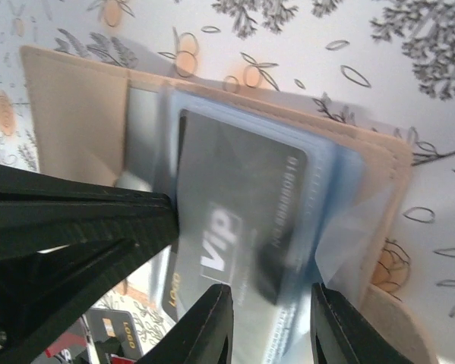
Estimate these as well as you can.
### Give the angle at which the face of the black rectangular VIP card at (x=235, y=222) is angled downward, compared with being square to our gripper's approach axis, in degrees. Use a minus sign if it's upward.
-14

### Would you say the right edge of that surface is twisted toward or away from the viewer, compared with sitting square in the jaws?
Toward the viewer

